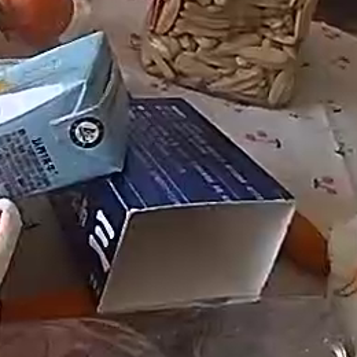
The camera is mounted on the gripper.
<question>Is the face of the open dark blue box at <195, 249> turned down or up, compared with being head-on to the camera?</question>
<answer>down</answer>
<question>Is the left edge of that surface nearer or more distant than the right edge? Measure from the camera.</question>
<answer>nearer</answer>
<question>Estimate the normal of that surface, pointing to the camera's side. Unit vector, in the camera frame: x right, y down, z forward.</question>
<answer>[0.26, 0.36, -0.90]</answer>
